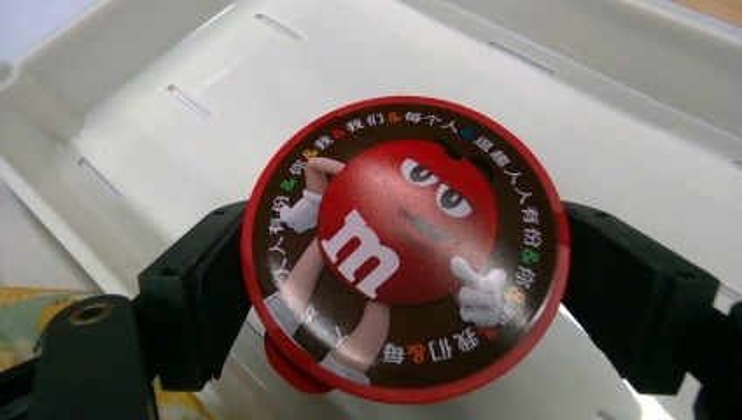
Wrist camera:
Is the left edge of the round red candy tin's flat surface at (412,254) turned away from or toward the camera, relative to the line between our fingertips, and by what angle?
5° away from the camera
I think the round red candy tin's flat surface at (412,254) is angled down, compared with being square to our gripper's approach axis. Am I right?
no
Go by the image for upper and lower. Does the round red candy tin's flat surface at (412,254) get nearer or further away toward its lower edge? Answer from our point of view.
nearer
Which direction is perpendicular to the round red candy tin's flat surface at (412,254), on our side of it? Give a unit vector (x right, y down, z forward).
x=-0.07, y=-0.37, z=-0.93
